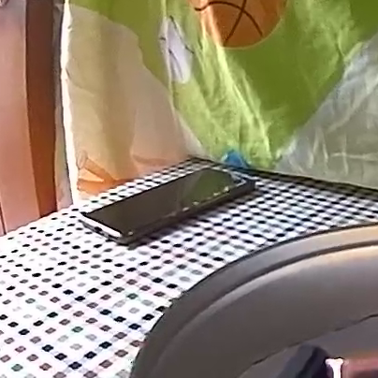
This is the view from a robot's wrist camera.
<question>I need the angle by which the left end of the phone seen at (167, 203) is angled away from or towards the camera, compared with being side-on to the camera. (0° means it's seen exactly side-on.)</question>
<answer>31° towards the camera</answer>
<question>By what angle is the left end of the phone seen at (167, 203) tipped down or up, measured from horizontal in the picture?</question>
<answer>21° down</answer>
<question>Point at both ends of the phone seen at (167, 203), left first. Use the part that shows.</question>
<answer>(86, 236) and (251, 172)</answer>
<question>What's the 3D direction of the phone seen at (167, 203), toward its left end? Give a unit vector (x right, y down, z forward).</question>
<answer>[-0.80, 0.27, -0.54]</answer>
